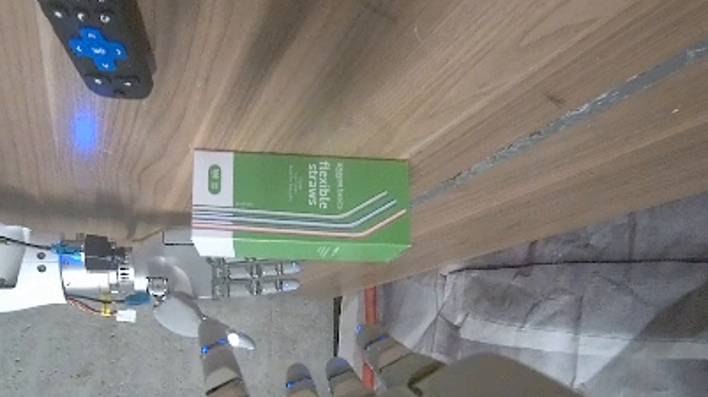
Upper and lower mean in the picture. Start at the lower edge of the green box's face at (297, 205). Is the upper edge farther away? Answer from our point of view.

yes

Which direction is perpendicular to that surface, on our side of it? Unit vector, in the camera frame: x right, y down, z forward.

x=0.23, y=-0.30, z=-0.92

